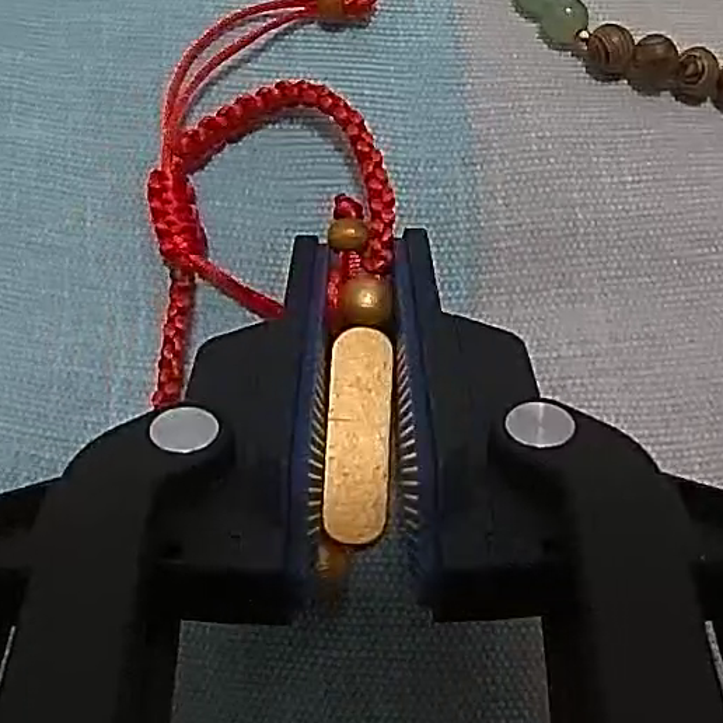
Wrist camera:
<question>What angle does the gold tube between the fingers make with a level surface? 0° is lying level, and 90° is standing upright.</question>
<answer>10 deg</answer>
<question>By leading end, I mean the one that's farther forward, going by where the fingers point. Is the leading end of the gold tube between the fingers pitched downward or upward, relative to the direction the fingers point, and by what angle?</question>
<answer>up by 30 deg</answer>
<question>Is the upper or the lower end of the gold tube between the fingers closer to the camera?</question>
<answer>lower</answer>
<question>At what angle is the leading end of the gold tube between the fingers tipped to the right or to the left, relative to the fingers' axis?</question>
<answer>right by 3 deg</answer>
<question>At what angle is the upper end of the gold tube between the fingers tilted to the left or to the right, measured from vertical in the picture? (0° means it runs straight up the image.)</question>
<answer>right by 2 deg</answer>
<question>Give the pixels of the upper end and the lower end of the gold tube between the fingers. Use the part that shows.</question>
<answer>column 364, row 328 and column 356, row 548</answer>
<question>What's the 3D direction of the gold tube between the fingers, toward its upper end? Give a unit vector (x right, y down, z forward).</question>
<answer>[0.03, -0.91, 0.42]</answer>
